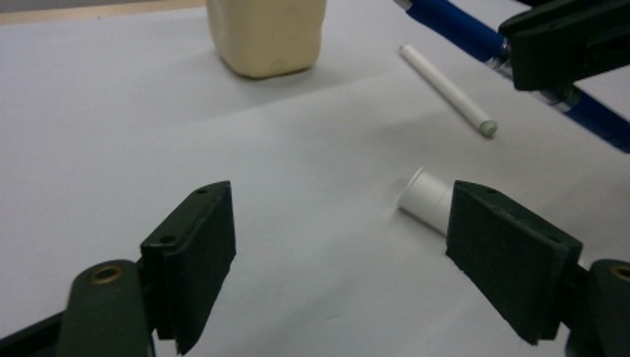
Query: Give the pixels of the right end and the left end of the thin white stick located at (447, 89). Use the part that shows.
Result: (495, 134) and (401, 46)
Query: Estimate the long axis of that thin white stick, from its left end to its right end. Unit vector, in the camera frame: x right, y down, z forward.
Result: x=0.29, y=0.70, z=-0.65
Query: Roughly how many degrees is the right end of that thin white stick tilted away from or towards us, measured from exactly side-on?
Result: 42 degrees towards us.
